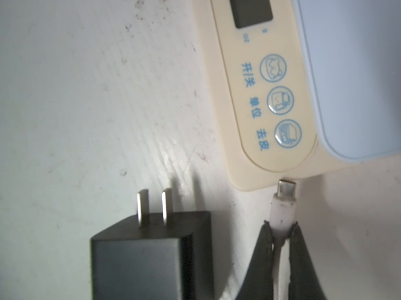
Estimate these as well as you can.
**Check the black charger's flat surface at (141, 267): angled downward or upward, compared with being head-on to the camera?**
Downward.

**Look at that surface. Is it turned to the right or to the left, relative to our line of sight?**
To the left.

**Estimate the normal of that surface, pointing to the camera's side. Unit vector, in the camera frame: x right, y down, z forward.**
x=-0.40, y=0.08, z=-0.91

